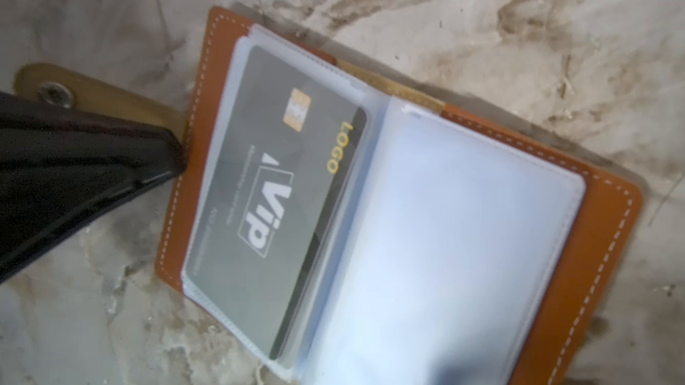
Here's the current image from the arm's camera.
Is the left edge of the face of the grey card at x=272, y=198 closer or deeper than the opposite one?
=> deeper
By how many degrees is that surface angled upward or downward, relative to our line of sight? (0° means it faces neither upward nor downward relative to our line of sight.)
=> 0 degrees
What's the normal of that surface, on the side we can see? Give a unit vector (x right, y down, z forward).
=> x=-0.69, y=-0.02, z=-0.72
